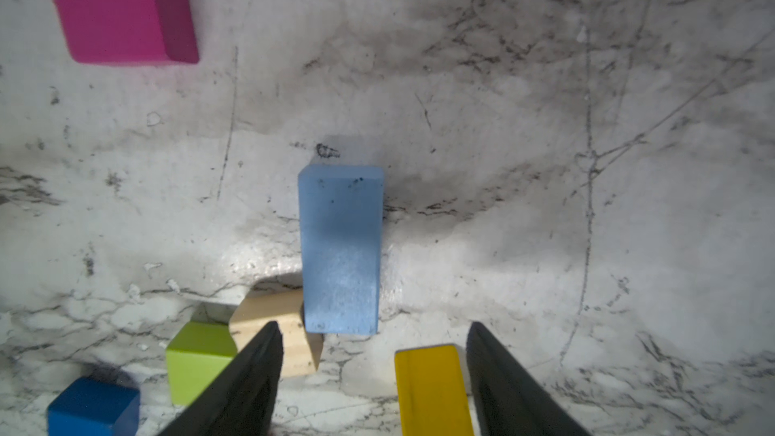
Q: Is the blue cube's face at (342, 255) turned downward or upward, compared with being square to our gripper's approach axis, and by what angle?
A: 10° up
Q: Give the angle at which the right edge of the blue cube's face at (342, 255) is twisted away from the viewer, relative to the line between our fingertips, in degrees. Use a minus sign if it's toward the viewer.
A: -2
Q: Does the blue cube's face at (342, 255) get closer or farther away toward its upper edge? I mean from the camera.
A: Closer
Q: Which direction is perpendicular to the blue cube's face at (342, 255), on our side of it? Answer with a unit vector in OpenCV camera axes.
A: (0.02, 0.40, -0.92)
